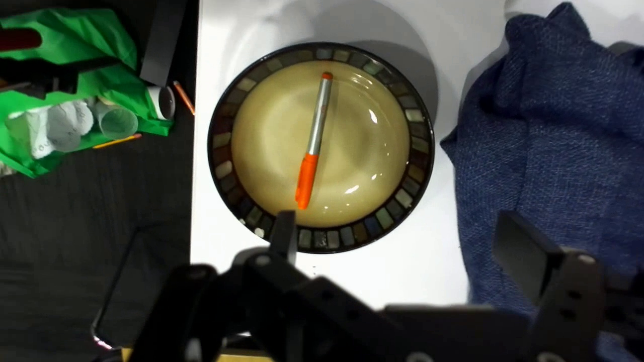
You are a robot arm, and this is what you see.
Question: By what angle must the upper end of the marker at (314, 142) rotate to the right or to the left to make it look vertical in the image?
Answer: turn it to the left by 12°

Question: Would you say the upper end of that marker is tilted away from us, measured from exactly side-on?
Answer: no

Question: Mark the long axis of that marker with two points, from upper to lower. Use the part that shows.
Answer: (328, 72) and (300, 209)

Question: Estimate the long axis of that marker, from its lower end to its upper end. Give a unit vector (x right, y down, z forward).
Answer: [0.21, -0.93, -0.29]

